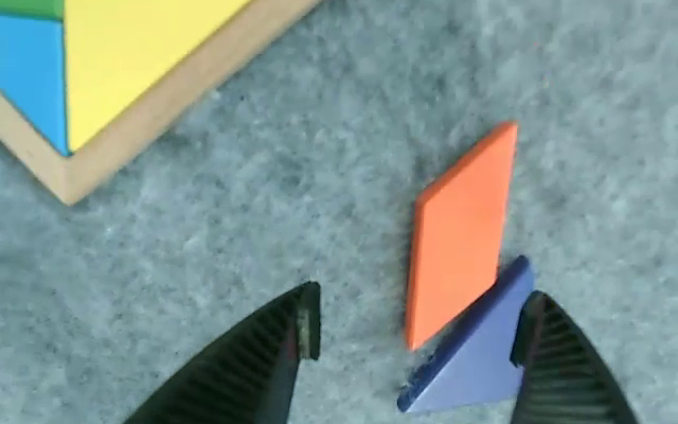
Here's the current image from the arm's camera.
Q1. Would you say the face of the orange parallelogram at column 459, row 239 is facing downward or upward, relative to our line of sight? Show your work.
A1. Normal (right, down, forward): x=0.09, y=0.27, z=-0.96
Result: down

